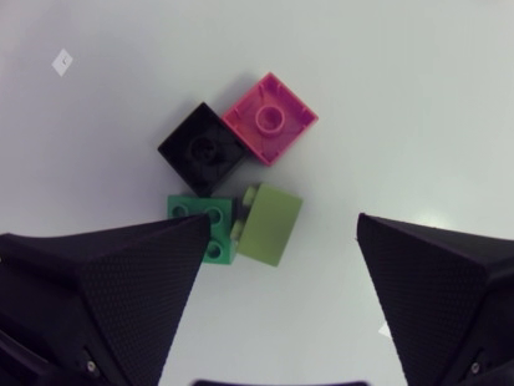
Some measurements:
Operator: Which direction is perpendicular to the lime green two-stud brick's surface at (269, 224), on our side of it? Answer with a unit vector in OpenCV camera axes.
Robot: x=-0.05, y=0.05, z=-1.00
